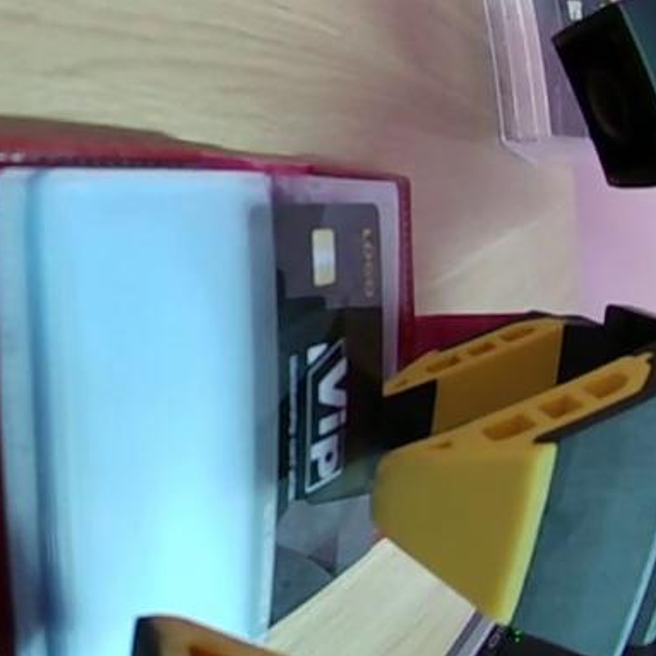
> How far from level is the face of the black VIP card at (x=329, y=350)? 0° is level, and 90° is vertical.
2°.
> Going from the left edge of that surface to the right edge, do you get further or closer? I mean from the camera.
Further.
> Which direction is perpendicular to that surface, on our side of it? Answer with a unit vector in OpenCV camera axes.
x=0.88, y=0.02, z=-0.47
